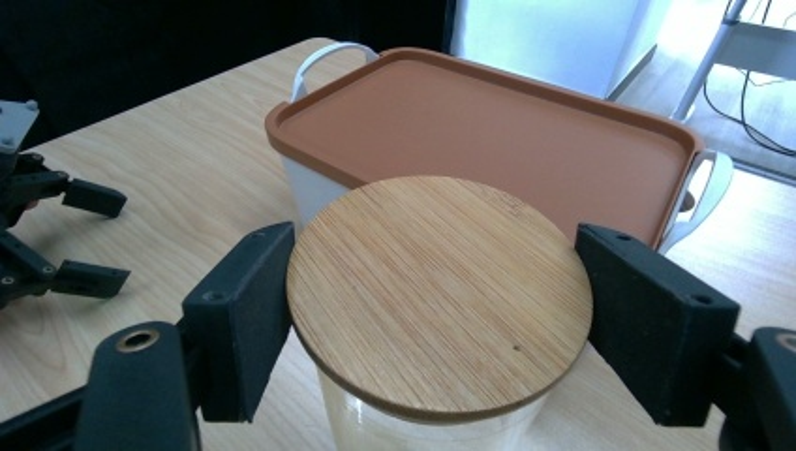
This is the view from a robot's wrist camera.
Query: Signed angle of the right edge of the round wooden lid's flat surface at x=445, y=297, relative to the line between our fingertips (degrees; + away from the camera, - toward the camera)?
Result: 0
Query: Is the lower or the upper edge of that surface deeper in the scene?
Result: upper
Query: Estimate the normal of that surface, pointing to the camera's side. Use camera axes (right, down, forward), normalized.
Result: x=0.01, y=-0.73, z=-0.68
